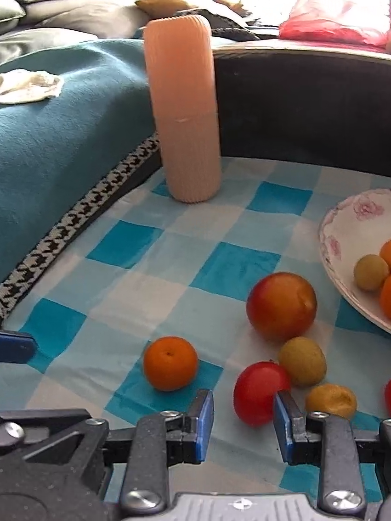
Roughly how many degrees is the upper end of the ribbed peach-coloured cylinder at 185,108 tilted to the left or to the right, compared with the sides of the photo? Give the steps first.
Ends: upper 178,16; lower 195,202
Result: Left by 5°.

